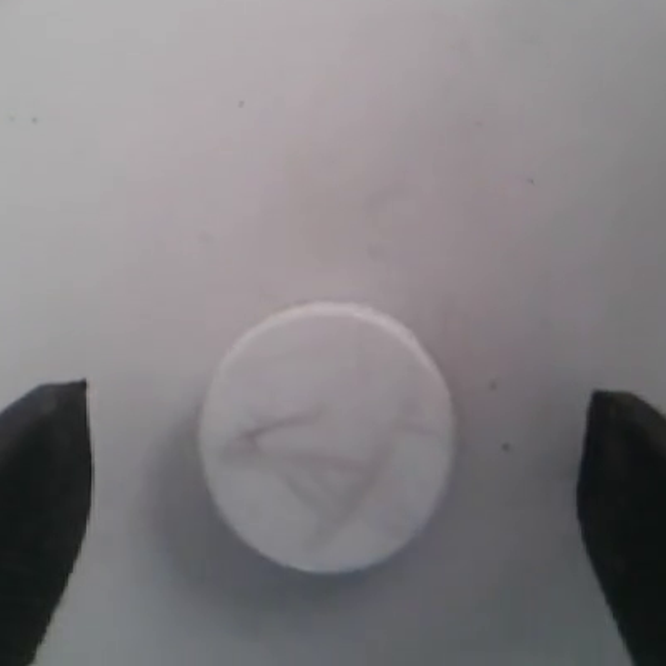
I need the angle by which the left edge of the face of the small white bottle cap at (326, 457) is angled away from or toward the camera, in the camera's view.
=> 4° away
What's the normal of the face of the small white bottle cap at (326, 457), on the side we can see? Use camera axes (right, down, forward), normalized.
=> x=-0.06, y=-0.01, z=-1.00
